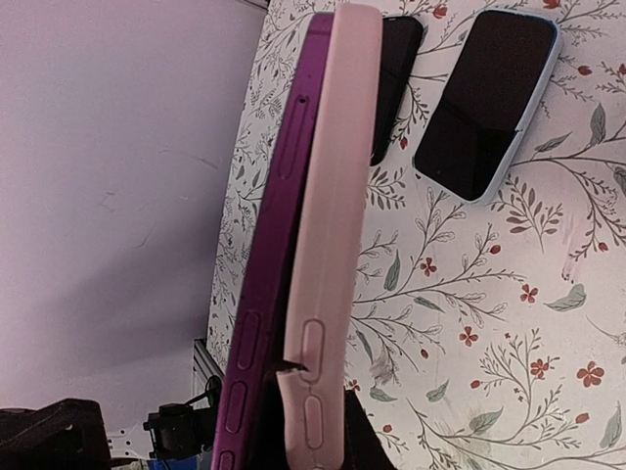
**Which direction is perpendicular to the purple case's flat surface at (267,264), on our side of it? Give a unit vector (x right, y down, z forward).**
x=-0.21, y=-0.16, z=-0.96

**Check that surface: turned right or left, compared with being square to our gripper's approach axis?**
left

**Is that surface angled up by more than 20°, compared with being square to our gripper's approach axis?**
yes

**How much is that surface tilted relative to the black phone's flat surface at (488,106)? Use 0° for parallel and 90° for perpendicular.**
40°

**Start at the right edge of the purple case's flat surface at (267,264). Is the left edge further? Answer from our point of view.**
yes

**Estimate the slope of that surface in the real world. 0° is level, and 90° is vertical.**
40°

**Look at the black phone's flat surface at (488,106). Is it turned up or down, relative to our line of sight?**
up

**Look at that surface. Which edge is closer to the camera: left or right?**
right

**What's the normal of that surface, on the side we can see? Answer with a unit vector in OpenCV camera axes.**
x=-0.79, y=-0.08, z=-0.61

